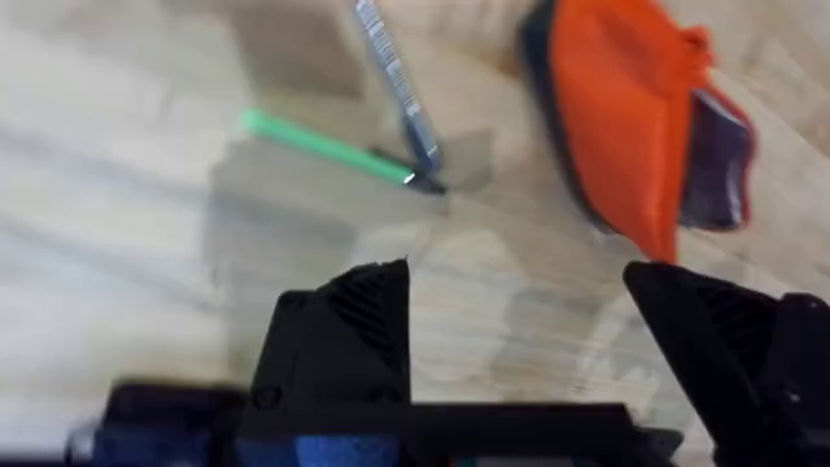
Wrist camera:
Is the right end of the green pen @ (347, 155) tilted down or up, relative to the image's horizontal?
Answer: down
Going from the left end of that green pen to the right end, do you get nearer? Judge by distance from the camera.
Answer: nope
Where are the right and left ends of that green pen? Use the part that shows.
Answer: (445, 191) and (241, 116)
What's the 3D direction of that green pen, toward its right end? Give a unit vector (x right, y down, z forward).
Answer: [0.85, 0.26, 0.45]
